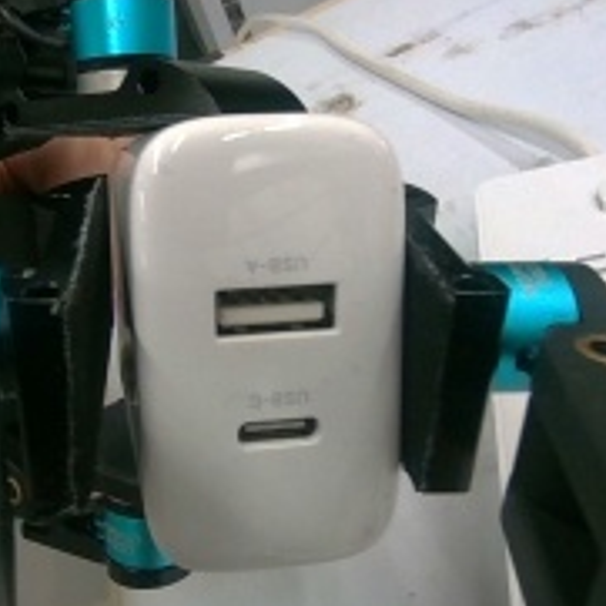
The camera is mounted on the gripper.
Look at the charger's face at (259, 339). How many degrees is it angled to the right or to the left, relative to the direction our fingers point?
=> 4 deg right
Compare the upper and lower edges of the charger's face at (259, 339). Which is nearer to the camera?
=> upper
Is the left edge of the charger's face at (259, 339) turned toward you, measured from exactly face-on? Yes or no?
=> yes
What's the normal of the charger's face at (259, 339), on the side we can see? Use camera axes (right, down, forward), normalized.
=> (0.25, 0.17, -0.95)
